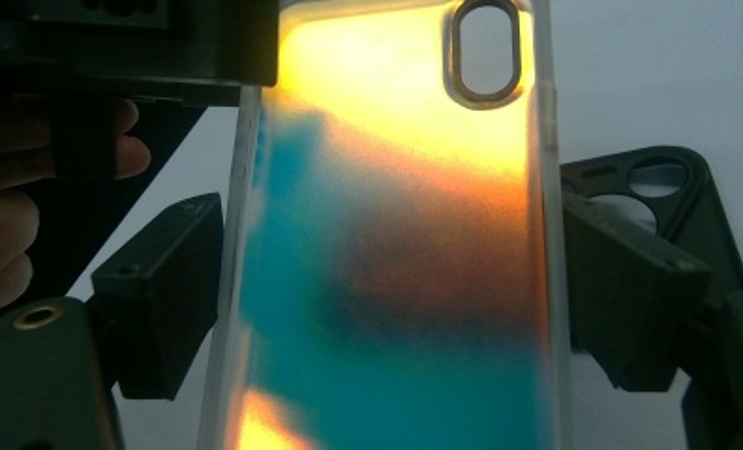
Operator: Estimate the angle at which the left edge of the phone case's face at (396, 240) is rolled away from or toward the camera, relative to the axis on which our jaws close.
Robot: 8° away.
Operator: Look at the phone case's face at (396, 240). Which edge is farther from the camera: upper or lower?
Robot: Upper.
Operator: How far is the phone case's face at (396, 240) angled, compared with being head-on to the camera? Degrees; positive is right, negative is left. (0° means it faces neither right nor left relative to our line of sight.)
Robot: -1
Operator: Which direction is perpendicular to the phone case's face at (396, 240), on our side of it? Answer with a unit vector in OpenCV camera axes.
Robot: (-0.08, -0.26, -0.96)
